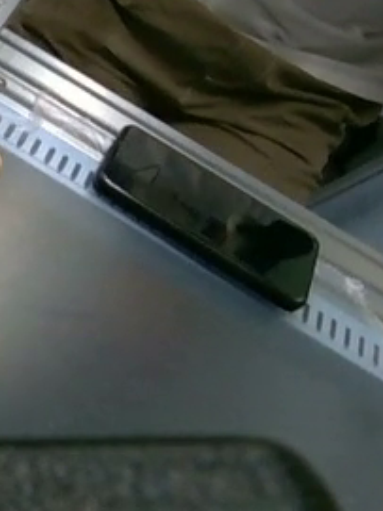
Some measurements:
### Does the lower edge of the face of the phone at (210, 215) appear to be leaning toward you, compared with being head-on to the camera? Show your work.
Normal (right, down, forward): x=0.54, y=-0.54, z=-0.64
Result: yep

